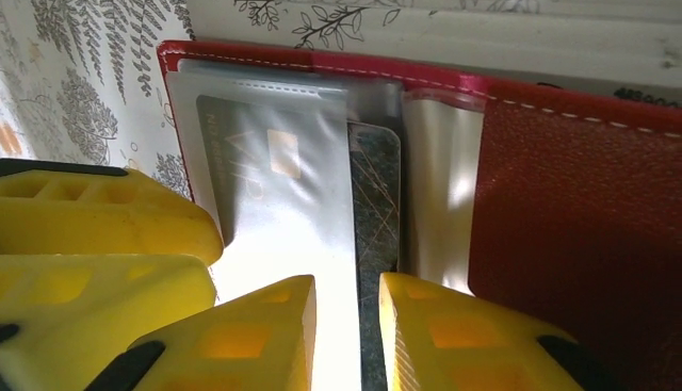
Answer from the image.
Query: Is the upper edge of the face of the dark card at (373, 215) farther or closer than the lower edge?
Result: Closer
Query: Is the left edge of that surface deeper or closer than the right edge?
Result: Deeper
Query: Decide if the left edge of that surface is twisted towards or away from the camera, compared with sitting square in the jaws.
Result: Away
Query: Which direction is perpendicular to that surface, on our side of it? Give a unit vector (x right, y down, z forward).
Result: x=-0.54, y=0.46, z=-0.70
